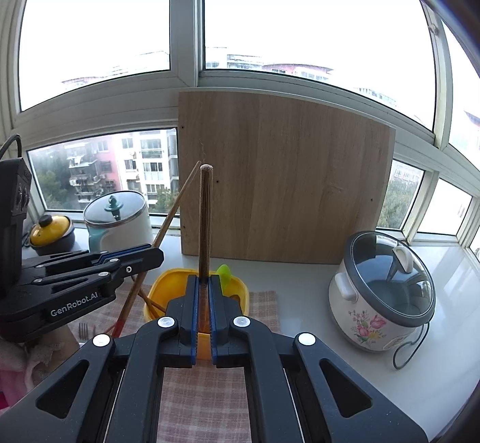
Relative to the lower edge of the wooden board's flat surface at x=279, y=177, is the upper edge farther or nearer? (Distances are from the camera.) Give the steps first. Normal (right, down, forward): [0.01, 0.43, -0.90]
Result: nearer
